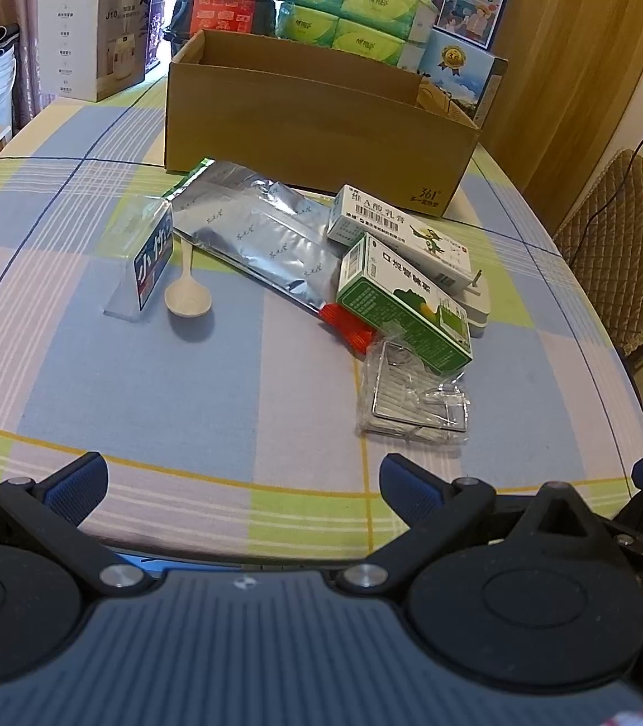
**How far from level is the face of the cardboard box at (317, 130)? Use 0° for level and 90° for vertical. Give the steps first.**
Normal (right, down, forward): x=0.06, y=0.84, z=-0.54
Up: x=0.29, y=-0.57, z=-0.77
Result: 87 degrees

